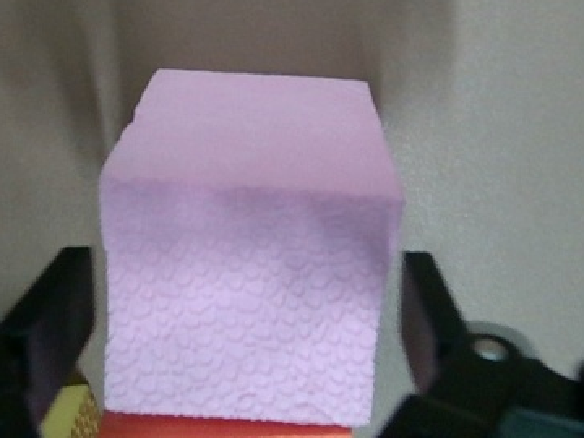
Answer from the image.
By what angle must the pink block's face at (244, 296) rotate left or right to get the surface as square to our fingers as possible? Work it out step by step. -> Normal (right, down, forward): (0.00, 0.52, -0.86)
Fingers: (-0.01, -0.34, 0.94)
Result: 0 deg
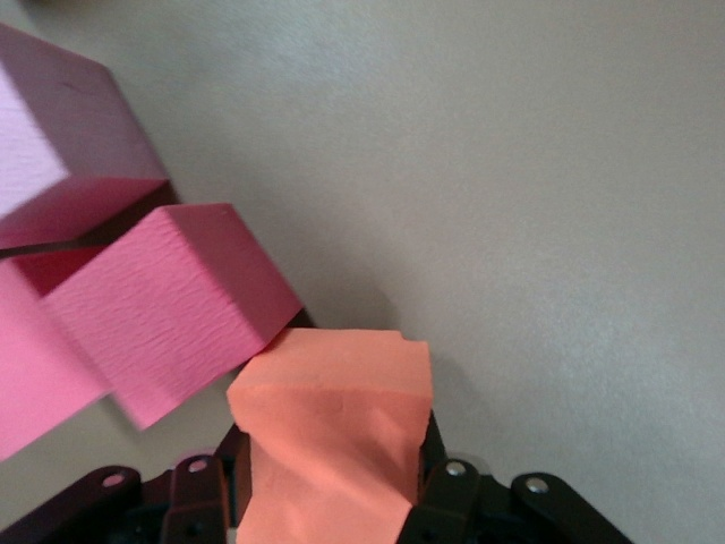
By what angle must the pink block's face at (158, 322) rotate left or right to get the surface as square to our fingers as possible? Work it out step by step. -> Normal (right, down, forward): (-0.09, 0.15, -0.98)
Fingers: (0.01, -0.08, 1.00)
Result: Turn it 5 deg right
